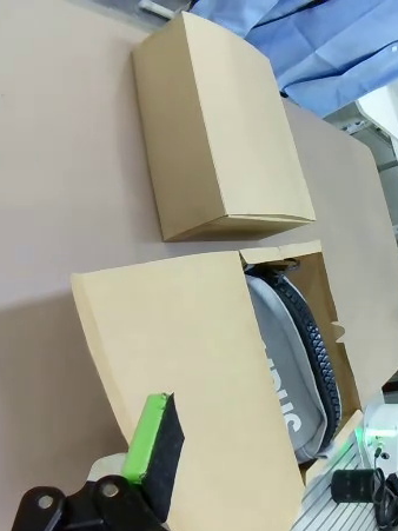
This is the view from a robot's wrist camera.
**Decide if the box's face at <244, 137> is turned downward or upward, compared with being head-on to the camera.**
Up

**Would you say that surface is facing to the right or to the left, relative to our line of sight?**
Right

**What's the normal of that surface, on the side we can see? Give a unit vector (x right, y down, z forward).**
x=0.70, y=-0.23, z=-0.67

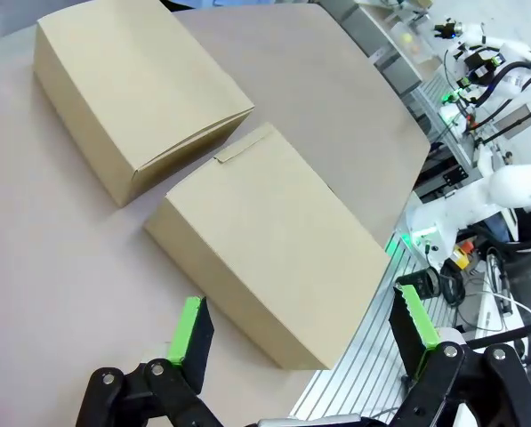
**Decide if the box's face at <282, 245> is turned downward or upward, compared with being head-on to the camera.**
Up

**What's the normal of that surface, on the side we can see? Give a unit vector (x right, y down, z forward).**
x=0.54, y=-0.36, z=-0.76

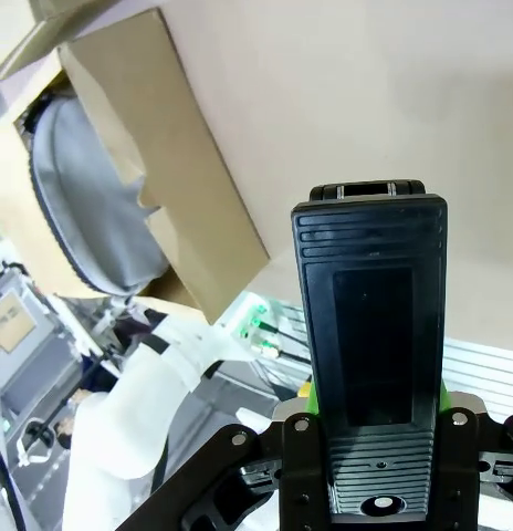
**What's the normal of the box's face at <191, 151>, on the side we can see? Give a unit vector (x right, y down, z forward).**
x=0.69, y=0.08, z=-0.72

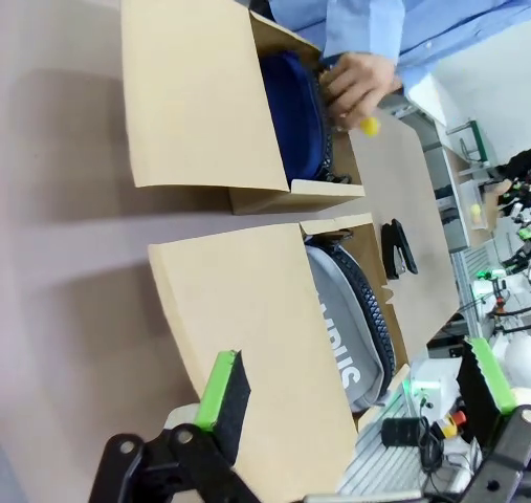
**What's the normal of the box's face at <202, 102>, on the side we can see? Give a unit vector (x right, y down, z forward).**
x=0.79, y=-0.22, z=-0.57

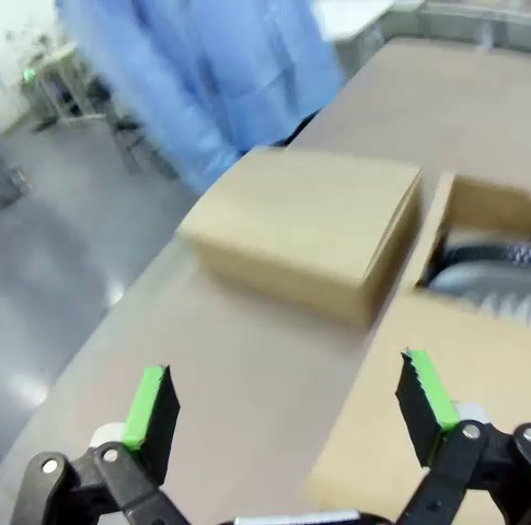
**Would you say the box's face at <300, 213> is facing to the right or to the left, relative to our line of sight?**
Left

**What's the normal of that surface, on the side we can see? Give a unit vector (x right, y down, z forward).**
x=-0.27, y=-0.63, z=-0.73

